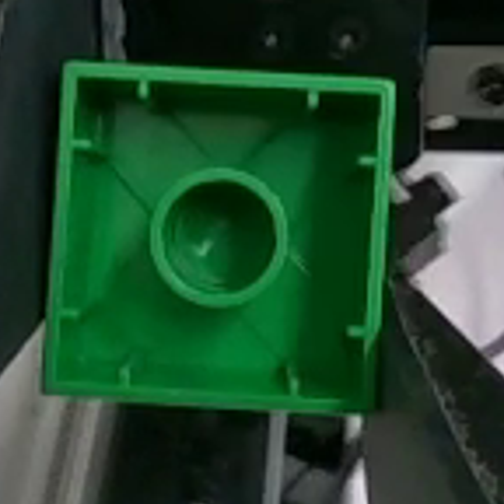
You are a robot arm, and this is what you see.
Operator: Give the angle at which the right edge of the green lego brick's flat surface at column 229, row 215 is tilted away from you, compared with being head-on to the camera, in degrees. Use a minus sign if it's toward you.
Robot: -5
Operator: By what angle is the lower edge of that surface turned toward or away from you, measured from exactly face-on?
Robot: 2 deg toward me.
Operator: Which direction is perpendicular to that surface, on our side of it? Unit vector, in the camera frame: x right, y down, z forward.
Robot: x=-0.07, y=0.00, z=-1.00
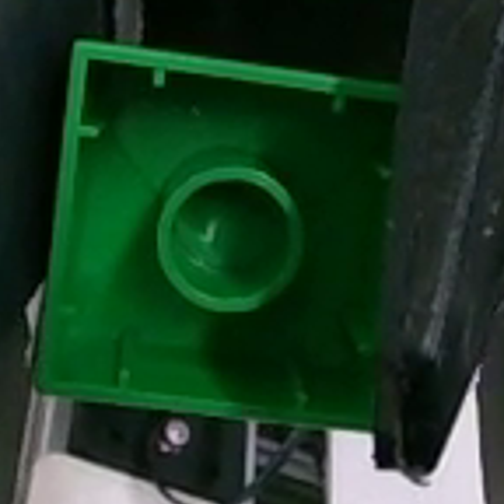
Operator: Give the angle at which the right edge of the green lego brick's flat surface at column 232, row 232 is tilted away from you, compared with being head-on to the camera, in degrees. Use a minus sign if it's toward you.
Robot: -2
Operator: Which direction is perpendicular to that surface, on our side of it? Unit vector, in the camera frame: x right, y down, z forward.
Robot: x=-0.03, y=0.22, z=-0.98
